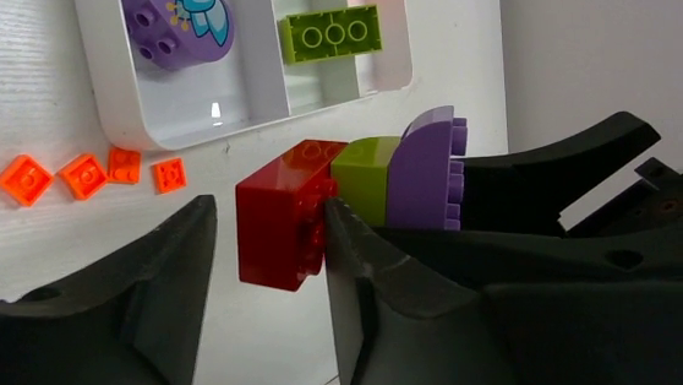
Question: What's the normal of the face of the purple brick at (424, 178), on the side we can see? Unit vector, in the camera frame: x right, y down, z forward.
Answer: x=-0.06, y=0.25, z=-0.97

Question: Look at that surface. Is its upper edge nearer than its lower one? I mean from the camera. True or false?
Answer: true

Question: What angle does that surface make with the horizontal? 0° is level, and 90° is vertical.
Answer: 59°

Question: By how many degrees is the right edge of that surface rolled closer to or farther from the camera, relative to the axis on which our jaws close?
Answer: 9° closer to the camera

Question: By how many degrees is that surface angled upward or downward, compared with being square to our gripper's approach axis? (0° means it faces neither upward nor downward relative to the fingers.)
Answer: 41° upward

